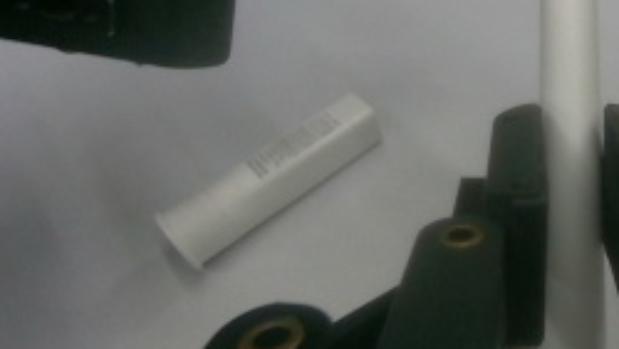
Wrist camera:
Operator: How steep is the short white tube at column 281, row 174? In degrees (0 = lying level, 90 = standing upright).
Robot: 1 degree
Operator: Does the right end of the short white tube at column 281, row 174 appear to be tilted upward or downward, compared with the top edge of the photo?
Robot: Upward
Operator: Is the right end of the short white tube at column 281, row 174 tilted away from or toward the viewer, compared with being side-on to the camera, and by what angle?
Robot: 5 degrees away from the viewer
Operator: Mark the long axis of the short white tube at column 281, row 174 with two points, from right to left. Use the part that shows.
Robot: column 373, row 111 and column 175, row 247
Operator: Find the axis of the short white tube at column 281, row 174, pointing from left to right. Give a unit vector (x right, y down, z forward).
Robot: (0.80, -0.59, 0.12)
